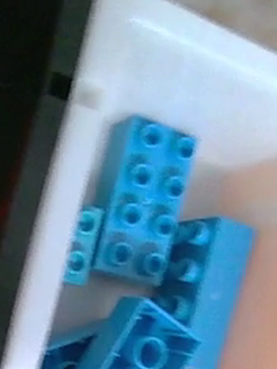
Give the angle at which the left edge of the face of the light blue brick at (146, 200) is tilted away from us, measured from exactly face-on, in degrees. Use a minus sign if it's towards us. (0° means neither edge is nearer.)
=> -28
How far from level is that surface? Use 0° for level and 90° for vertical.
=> 2 degrees.
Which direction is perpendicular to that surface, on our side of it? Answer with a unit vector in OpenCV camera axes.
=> [0.46, -0.12, -0.88]
